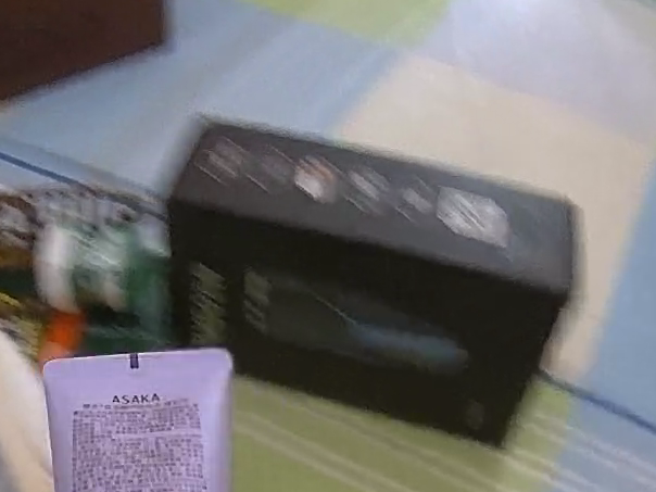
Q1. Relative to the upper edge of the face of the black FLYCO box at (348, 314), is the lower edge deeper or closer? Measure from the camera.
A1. deeper

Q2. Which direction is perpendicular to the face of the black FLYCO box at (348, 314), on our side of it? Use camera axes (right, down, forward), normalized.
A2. x=-0.22, y=0.63, z=-0.75

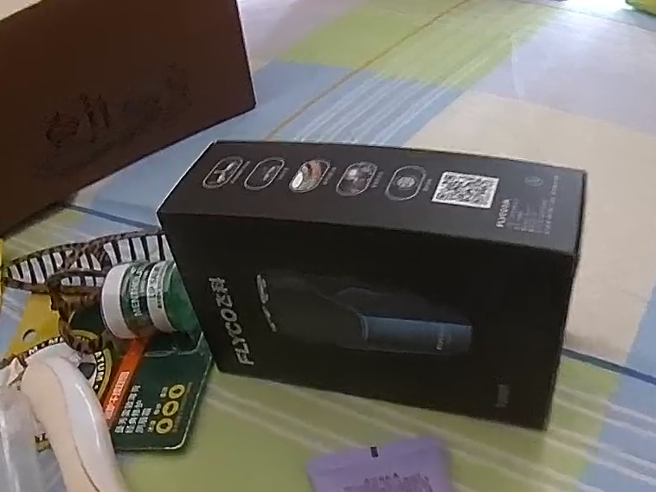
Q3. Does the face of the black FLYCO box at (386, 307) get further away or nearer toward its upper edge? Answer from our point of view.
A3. nearer

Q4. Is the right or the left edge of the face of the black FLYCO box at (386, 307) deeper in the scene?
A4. left

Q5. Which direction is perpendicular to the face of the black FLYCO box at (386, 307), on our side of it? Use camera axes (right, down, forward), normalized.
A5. x=-0.34, y=0.59, z=-0.73

